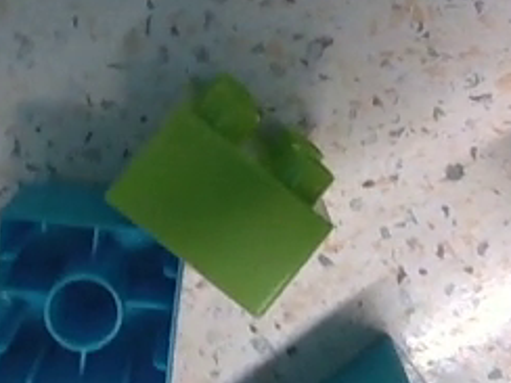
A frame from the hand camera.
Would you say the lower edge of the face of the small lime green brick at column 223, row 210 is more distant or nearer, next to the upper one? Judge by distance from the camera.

more distant

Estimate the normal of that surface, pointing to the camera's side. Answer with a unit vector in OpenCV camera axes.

[0.07, 0.25, -0.97]

